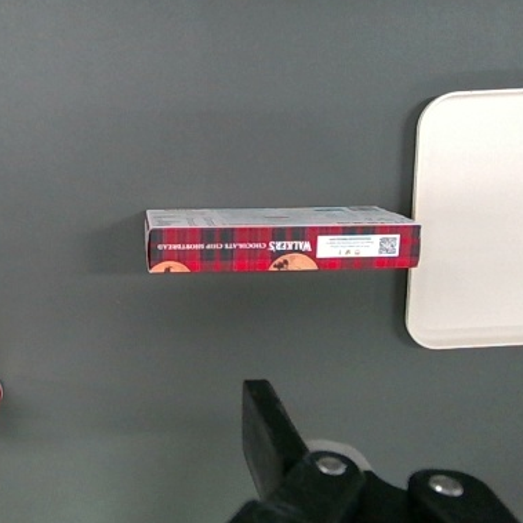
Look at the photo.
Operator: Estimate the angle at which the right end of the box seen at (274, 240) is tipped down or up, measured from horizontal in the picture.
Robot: 1° up
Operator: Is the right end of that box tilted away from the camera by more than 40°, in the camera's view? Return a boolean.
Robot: false
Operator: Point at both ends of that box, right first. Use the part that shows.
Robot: (420, 238) and (145, 242)
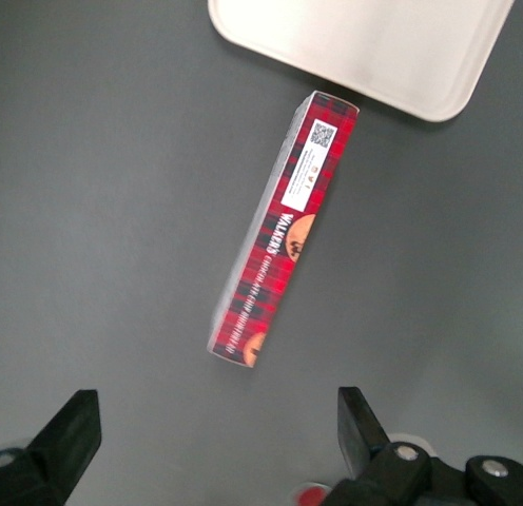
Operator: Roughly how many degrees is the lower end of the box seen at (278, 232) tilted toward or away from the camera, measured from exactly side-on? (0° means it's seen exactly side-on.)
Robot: 6° away
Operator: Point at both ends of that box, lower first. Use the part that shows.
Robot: (225, 359) and (335, 97)
